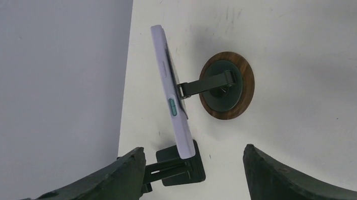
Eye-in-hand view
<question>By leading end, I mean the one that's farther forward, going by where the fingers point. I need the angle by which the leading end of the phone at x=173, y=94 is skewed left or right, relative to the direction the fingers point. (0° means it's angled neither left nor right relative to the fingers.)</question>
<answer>Left by 17 degrees.</answer>
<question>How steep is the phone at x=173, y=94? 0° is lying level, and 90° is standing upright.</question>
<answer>3 degrees.</answer>
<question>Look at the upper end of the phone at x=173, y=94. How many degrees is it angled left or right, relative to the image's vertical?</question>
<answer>Left by 14 degrees.</answer>
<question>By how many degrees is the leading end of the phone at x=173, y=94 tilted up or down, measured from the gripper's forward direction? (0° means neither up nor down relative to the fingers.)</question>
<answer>Up by 37 degrees.</answer>
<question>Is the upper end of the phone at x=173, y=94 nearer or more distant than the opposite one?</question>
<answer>More distant.</answer>
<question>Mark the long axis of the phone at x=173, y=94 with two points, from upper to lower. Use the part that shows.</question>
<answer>x=156, y=25 and x=188, y=158</answer>
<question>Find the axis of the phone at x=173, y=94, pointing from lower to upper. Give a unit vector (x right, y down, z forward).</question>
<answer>x=-0.23, y=-0.96, z=0.16</answer>
